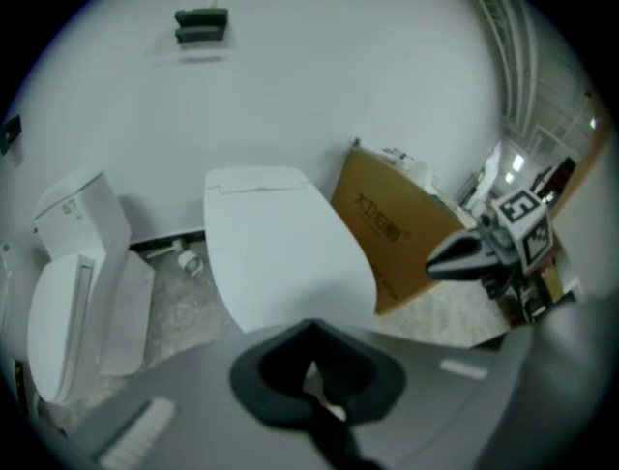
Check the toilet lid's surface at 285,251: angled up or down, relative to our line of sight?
Up
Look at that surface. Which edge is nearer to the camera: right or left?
Left
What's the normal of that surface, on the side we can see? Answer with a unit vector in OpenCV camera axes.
(0.27, -0.67, -0.69)
